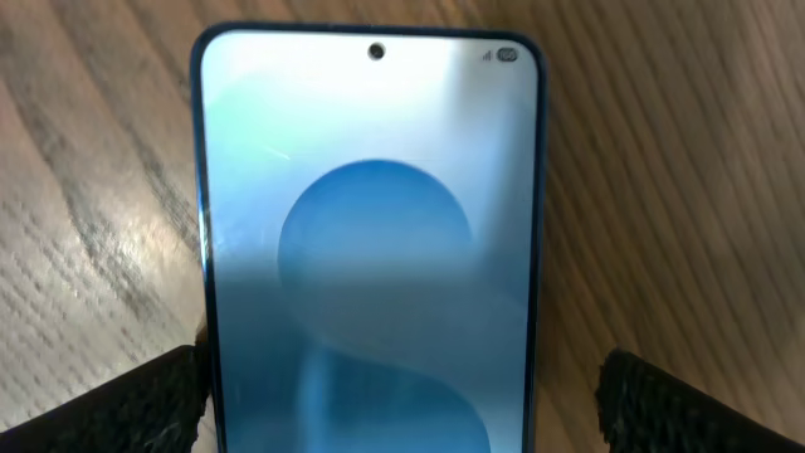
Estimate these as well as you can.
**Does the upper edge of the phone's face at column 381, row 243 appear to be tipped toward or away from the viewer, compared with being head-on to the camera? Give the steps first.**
Normal (right, down, forward): [0.12, 0.14, -0.98]
Result: toward

